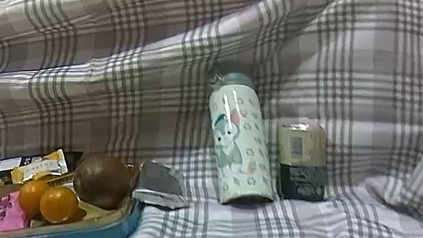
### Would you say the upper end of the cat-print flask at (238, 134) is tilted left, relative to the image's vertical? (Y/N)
Y

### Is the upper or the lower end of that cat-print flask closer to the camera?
Lower.

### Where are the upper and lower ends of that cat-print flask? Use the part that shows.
(226, 68) and (248, 202)

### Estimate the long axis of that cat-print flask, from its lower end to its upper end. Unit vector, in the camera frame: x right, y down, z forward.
x=-0.10, y=-0.86, z=0.50

